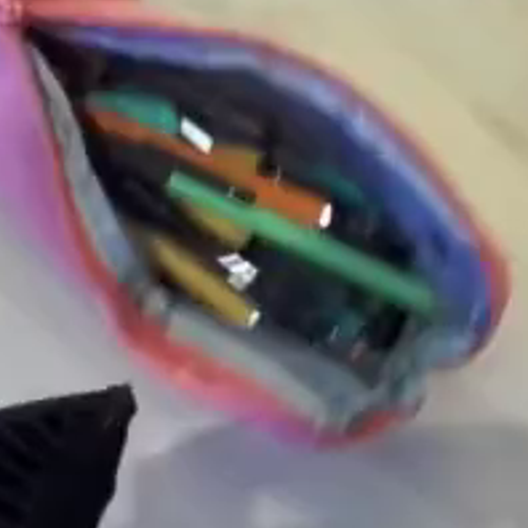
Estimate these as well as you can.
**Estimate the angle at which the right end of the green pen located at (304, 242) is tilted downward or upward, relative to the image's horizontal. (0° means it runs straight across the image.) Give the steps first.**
Ends: right (437, 305); left (169, 179)
Result: Downward by 25°

